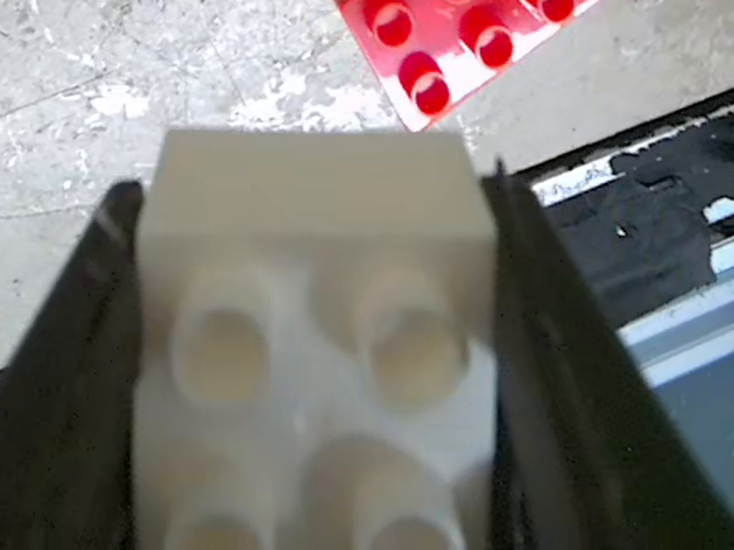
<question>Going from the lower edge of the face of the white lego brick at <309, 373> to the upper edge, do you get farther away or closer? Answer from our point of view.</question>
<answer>Closer.</answer>
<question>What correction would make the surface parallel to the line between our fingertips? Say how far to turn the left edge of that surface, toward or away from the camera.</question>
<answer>Turn it 1° away from the camera.</answer>
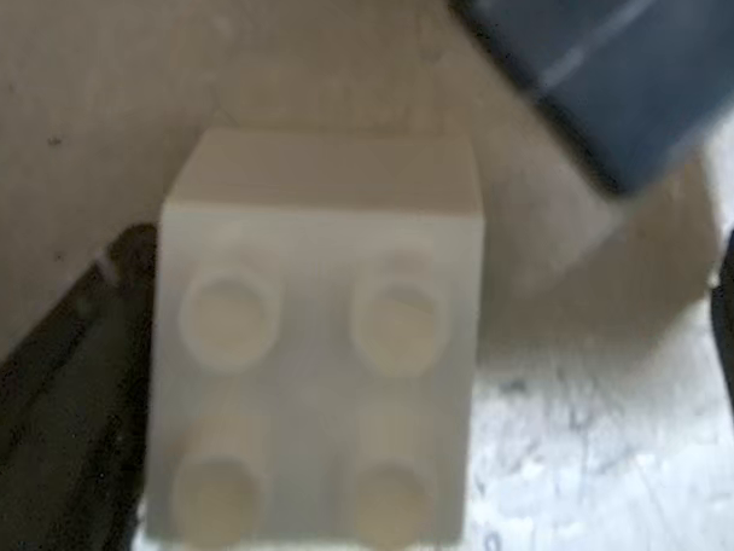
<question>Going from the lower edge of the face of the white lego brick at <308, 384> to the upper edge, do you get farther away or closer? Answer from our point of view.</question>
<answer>Closer.</answer>
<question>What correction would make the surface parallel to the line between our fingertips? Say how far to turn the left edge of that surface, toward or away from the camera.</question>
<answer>Turn it 2° away from the camera.</answer>
